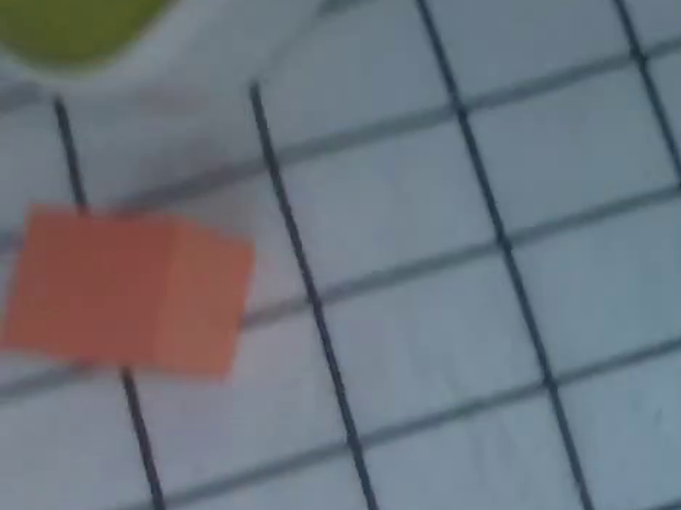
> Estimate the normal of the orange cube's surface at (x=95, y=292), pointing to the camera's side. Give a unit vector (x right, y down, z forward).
(-0.38, -0.25, -0.89)
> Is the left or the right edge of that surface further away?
left
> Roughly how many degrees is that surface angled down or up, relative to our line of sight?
15° up
